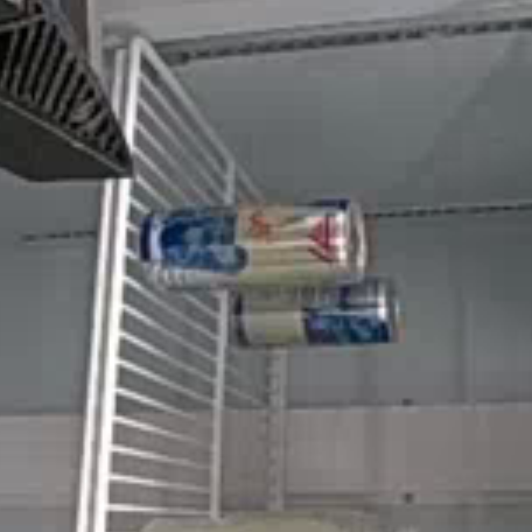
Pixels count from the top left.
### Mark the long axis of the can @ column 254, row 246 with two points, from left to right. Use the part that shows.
column 137, row 249 and column 366, row 243

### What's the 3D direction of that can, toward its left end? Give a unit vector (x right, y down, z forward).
(-0.96, 0.04, 0.29)

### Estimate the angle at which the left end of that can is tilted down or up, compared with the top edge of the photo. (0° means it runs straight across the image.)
down by 2°

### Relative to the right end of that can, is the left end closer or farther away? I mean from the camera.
farther away

